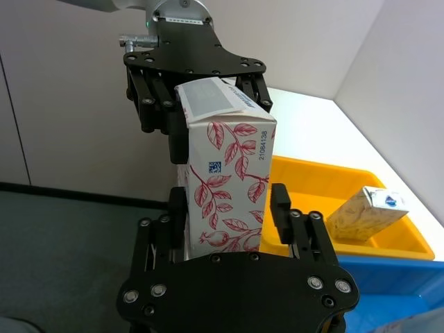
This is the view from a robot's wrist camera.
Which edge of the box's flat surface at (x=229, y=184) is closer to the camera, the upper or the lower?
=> The upper edge
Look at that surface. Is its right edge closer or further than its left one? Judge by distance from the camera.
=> Further
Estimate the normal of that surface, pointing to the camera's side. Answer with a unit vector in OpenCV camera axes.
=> [0.11, 0.46, -0.88]
